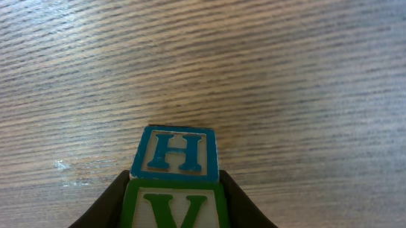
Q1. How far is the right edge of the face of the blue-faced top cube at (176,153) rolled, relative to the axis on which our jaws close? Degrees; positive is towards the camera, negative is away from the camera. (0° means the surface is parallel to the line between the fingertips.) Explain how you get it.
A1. Normal (right, down, forward): (0.06, -0.87, -0.50)
Line between the fingertips: (0.99, 0.00, 0.11)
Result: 0

